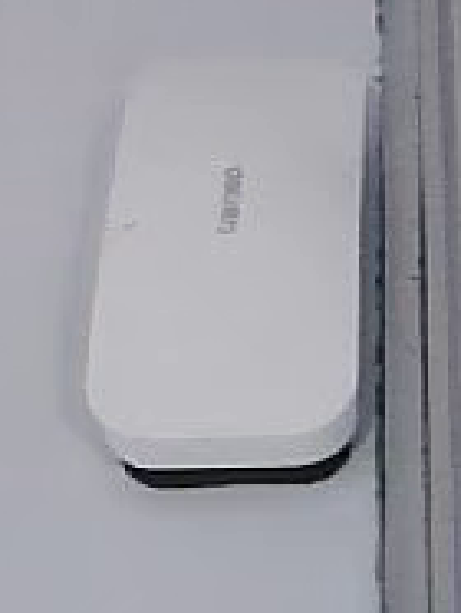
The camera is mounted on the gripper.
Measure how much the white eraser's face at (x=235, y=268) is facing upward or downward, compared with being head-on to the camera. Up by 45°.
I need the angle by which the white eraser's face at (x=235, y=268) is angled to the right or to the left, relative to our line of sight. Left by 11°.
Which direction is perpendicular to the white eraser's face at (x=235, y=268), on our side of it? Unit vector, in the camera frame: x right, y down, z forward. [-0.14, -0.68, -0.72]
